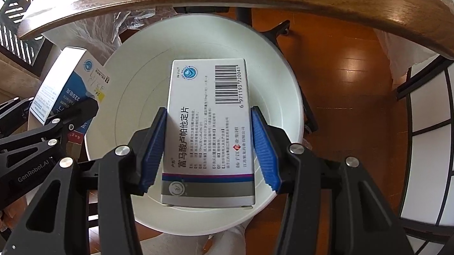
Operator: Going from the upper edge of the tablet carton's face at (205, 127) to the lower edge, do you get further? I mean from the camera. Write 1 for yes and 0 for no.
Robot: 0
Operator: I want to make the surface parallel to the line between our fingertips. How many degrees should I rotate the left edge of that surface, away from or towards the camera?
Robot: Turn it towards the camera by 6 degrees
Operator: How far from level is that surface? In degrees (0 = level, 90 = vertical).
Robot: 9 degrees
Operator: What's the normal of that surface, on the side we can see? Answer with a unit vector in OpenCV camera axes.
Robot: x=-0.03, y=-0.26, z=-0.96
